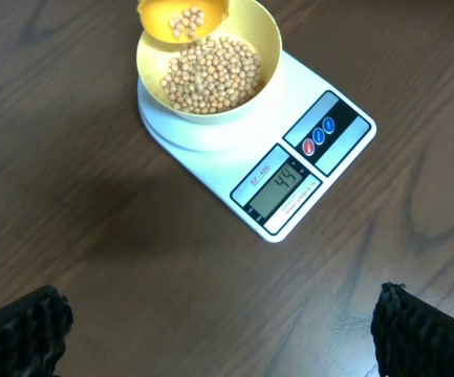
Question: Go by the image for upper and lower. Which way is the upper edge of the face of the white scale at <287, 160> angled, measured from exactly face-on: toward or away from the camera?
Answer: away from the camera

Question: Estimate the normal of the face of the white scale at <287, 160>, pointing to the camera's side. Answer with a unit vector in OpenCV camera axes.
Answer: x=-0.01, y=-0.19, z=-0.98

